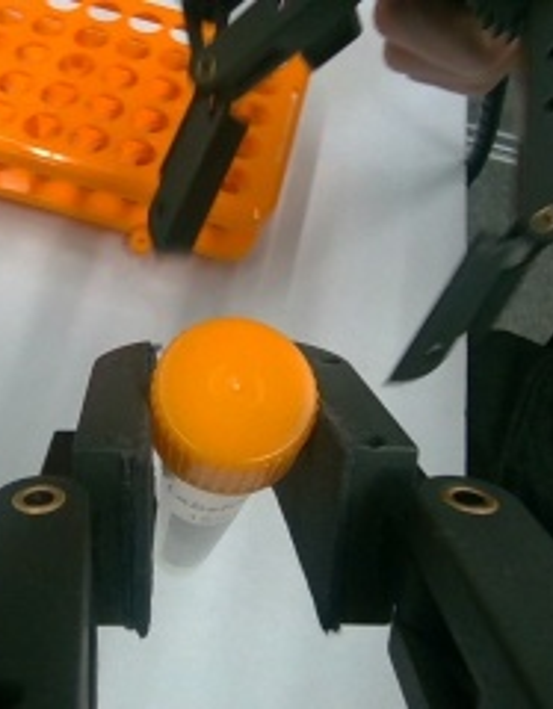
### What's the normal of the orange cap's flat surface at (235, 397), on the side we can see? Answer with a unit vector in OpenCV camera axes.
(0.11, -0.47, -0.87)

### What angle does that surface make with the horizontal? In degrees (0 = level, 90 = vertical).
8 degrees.

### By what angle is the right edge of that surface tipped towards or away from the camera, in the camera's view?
Away by 4 degrees.

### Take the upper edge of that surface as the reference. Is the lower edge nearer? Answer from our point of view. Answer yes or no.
Yes.

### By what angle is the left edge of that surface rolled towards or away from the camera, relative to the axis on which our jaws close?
Away by 3 degrees.

